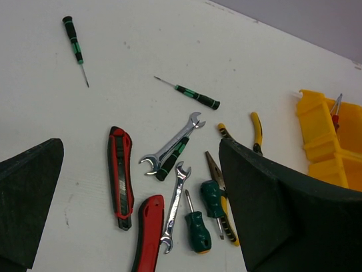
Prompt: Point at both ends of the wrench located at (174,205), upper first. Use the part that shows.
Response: (185,162) and (162,253)

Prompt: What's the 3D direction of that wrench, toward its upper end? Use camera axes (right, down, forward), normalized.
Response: x=0.23, y=-0.86, z=0.46

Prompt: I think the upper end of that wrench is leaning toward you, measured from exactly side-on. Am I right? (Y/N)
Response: N

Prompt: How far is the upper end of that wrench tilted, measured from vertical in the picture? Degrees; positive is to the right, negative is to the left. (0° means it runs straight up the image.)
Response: 14

